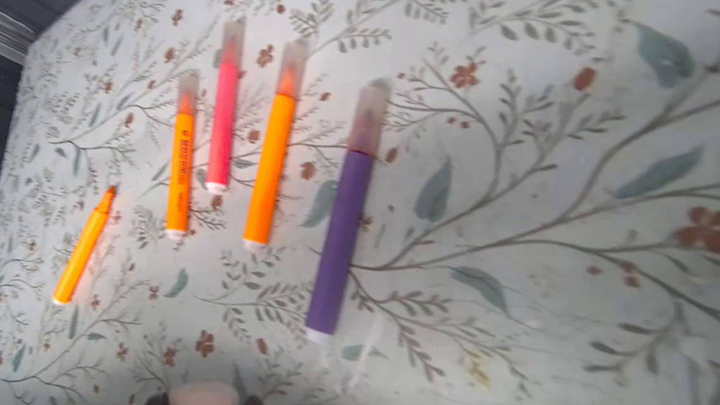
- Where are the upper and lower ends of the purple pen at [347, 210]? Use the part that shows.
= [377, 80] and [317, 339]
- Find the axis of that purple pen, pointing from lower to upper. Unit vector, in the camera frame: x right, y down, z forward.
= [0.23, -0.95, 0.19]
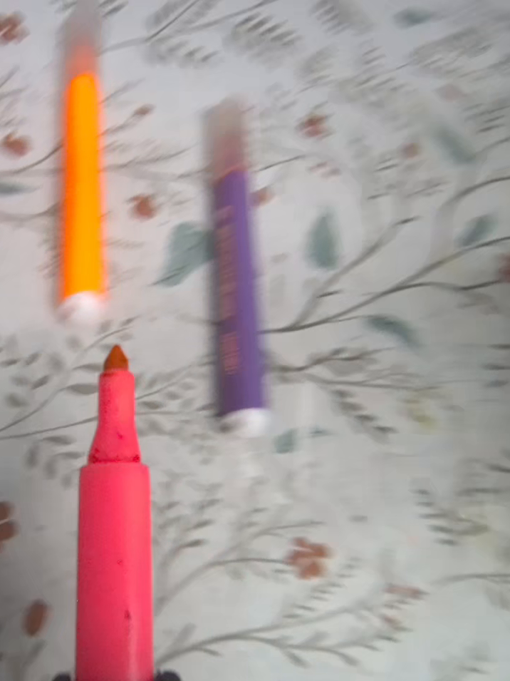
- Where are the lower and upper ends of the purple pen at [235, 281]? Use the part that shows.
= [242, 437] and [227, 99]
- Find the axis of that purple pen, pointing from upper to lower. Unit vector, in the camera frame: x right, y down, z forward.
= [0.07, 0.87, -0.49]
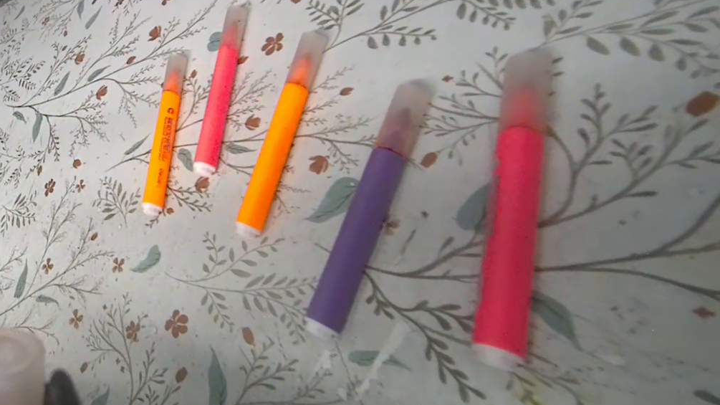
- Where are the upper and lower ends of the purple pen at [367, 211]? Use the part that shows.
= [418, 80] and [318, 337]
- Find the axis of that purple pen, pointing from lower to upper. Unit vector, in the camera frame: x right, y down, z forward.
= [0.34, -0.90, 0.26]
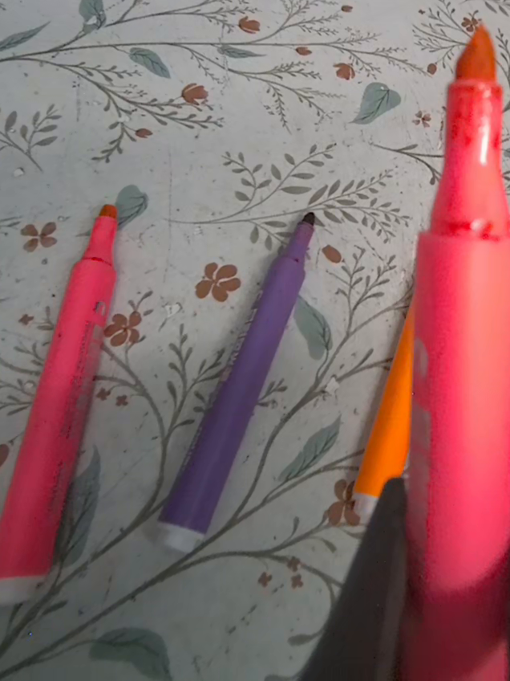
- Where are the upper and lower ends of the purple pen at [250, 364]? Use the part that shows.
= [310, 213] and [175, 550]
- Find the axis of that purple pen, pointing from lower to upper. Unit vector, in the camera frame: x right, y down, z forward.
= [0.35, -0.90, 0.28]
